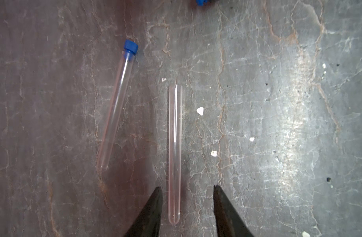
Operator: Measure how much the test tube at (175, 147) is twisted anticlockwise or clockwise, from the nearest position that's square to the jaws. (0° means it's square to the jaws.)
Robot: clockwise by 1°
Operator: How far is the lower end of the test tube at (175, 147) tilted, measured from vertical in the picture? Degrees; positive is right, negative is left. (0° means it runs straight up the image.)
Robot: -1
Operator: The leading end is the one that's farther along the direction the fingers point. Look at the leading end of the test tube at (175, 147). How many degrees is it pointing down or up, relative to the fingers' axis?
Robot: up by 65°
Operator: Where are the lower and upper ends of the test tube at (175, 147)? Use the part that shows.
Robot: (174, 224) and (175, 84)
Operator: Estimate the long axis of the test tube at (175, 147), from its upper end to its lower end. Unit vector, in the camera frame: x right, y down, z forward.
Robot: x=-0.02, y=1.00, z=0.04
